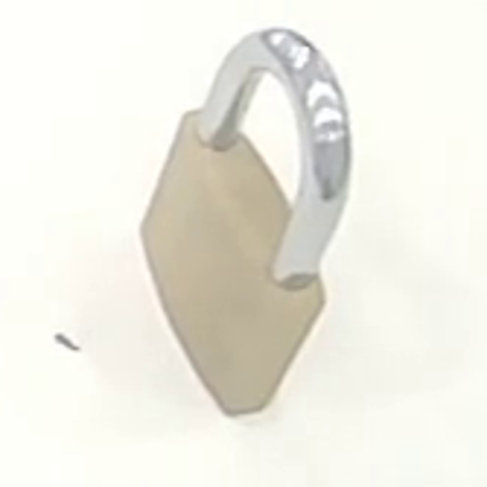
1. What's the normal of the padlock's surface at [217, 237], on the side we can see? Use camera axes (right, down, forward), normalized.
[-0.85, 0.14, -0.51]
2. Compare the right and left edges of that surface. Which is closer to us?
The right edge
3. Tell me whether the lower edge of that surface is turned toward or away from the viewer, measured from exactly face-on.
Away from the viewer
